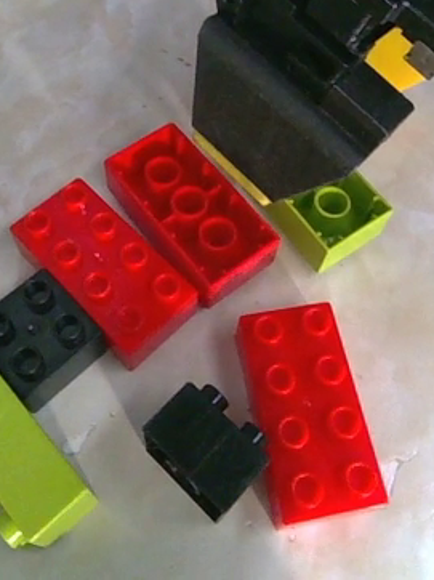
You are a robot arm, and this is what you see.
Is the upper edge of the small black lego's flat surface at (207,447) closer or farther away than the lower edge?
farther away
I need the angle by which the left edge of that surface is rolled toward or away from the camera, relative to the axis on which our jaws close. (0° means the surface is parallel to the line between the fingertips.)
toward the camera by 2°
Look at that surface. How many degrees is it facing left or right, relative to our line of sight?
right by 2°
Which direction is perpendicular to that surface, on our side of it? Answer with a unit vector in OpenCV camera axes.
x=0.05, y=-0.39, z=-0.92
